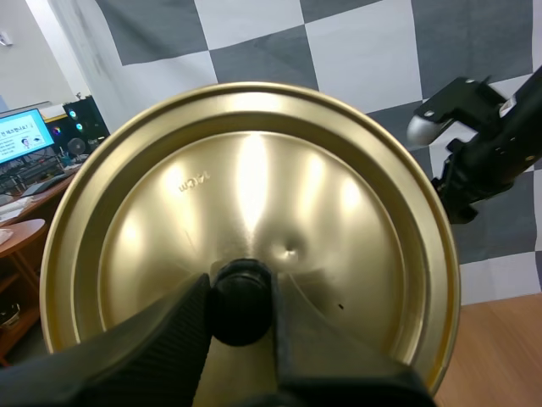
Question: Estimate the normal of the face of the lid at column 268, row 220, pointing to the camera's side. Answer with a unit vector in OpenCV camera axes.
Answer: [0.00, -0.07, -1.00]

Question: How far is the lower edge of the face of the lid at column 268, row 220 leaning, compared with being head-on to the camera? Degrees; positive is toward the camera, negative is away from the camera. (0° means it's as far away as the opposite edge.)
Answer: 1

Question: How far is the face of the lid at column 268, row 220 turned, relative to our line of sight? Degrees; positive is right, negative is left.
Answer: -1

